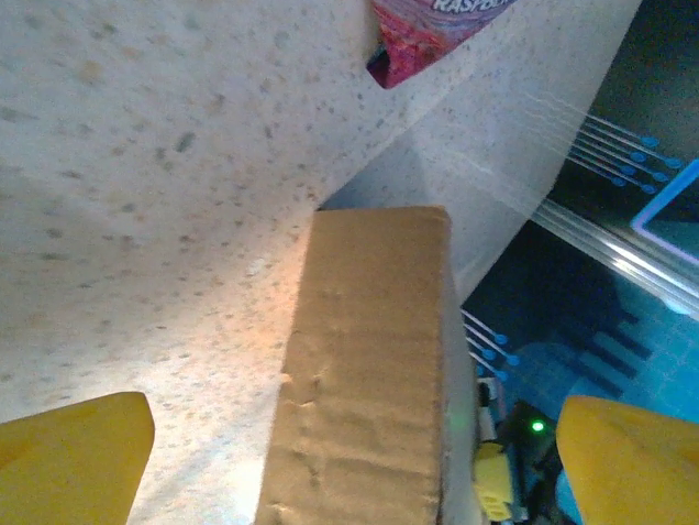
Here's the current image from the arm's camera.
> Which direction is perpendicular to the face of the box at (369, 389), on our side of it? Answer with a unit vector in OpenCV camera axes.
(-0.31, -0.41, -0.86)
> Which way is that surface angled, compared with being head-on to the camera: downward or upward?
Up
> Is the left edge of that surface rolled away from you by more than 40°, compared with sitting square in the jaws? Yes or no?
No
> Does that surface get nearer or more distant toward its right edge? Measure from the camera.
Nearer
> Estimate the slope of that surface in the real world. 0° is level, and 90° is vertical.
81°
